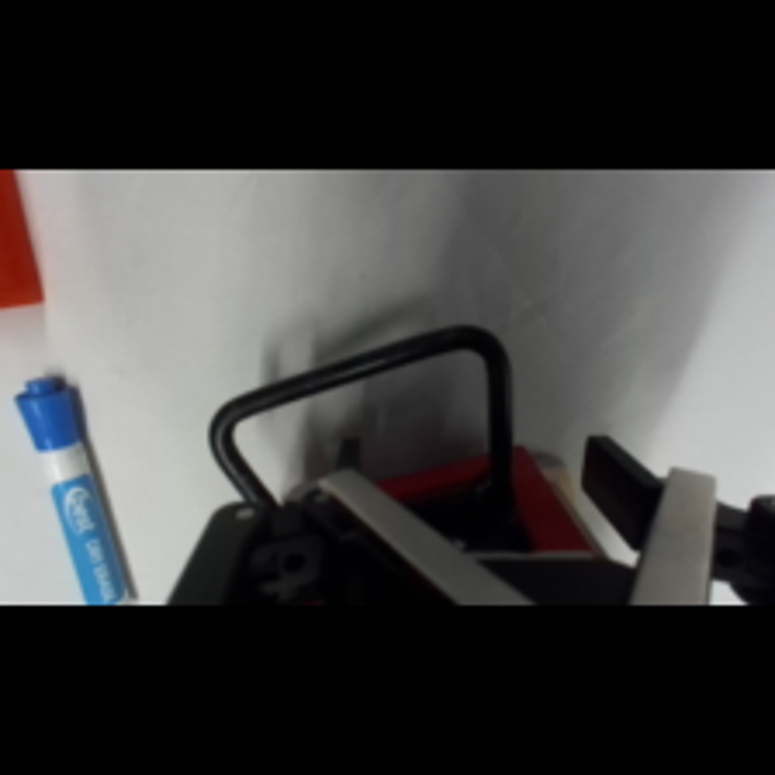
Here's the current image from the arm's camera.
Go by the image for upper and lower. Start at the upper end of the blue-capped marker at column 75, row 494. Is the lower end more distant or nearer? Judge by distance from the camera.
more distant
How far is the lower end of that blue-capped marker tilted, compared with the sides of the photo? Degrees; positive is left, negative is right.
-17
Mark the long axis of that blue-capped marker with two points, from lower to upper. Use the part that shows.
column 110, row 607 and column 39, row 381
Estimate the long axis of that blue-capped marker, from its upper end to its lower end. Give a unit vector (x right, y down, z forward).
x=0.05, y=0.96, z=0.29
